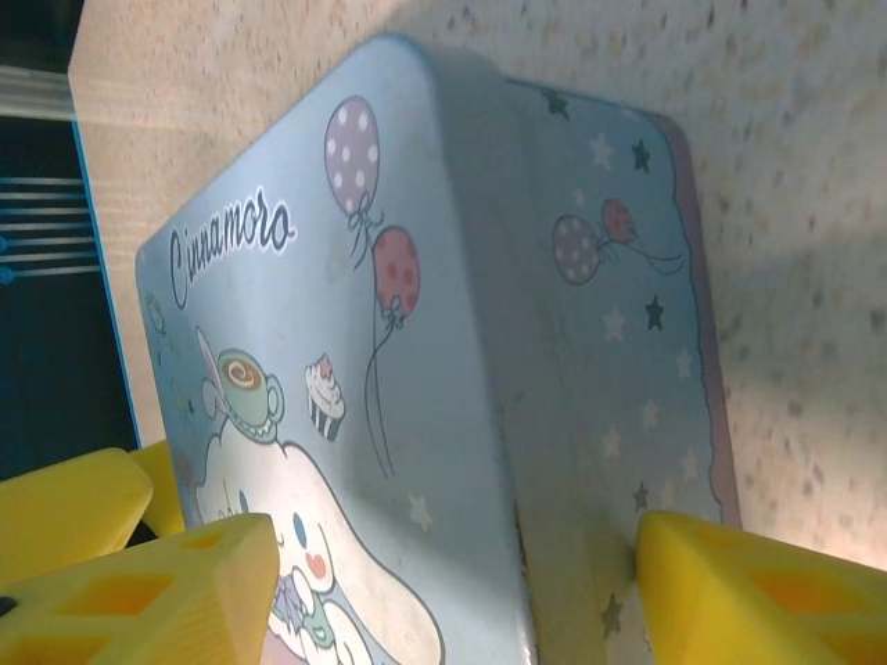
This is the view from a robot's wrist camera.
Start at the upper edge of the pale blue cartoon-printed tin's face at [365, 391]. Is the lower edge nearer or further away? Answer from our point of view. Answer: Further away.
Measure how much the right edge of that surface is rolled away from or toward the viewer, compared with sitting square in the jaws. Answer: 47 degrees toward.
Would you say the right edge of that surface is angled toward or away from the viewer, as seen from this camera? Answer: Toward.
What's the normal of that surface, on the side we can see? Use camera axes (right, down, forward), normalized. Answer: x=-0.74, y=0.15, z=-0.65
